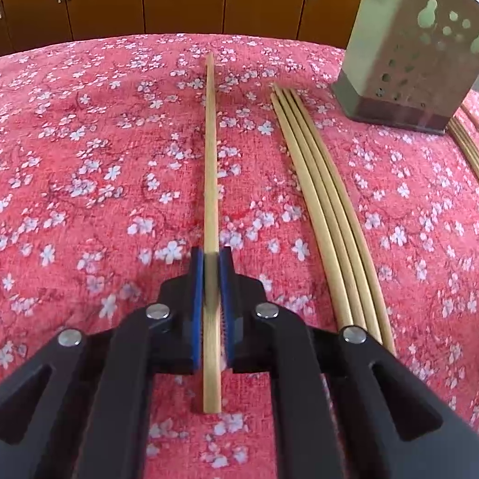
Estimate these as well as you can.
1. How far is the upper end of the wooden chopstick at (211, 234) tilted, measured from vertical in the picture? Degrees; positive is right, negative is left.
0
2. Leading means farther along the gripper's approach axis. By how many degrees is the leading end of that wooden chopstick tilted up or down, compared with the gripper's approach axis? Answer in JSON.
{"direction": "up", "degrees": 37}
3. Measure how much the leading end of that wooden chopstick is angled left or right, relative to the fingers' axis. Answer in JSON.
{"direction": "none", "degrees": 0}
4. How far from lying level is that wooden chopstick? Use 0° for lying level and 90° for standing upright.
0°
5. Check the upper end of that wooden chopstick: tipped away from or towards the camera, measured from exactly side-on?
away
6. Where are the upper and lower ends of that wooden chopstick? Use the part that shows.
(210, 53) and (211, 413)
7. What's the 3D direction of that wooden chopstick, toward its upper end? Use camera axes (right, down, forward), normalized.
[-0.06, -0.89, 0.46]
